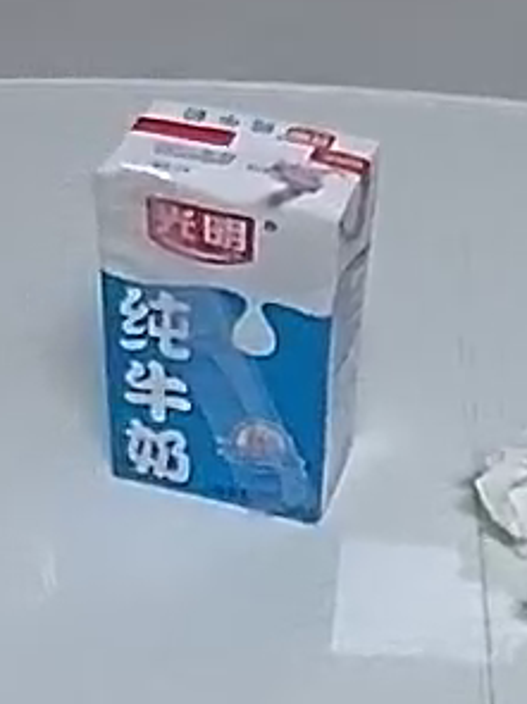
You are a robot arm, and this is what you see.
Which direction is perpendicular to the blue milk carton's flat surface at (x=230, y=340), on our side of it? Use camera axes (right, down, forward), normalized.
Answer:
x=-0.29, y=0.58, z=-0.76
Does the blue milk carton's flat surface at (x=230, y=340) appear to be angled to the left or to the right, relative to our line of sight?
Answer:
left
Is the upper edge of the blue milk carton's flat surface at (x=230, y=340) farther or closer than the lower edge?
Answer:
closer
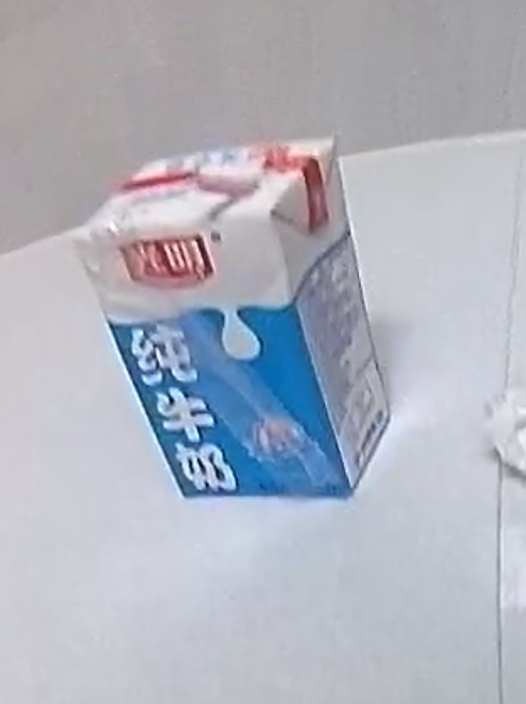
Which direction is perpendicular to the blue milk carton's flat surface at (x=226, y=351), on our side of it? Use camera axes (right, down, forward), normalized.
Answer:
x=-0.38, y=0.60, z=-0.71
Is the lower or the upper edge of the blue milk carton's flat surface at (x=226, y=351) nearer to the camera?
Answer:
upper
